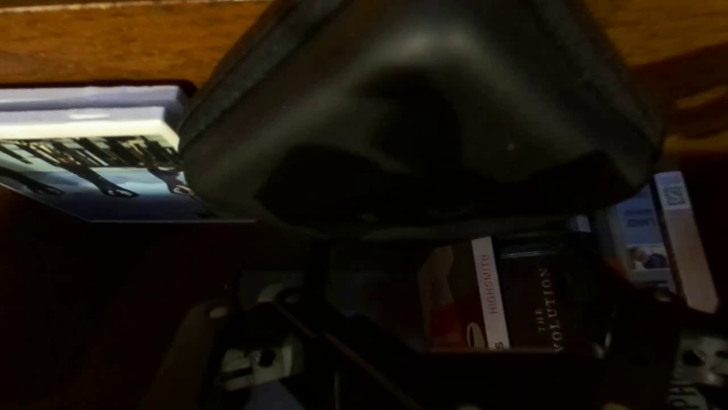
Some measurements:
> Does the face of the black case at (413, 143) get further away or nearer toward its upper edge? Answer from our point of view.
nearer
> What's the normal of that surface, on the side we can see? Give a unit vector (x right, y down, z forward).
[-0.04, 0.89, -0.45]
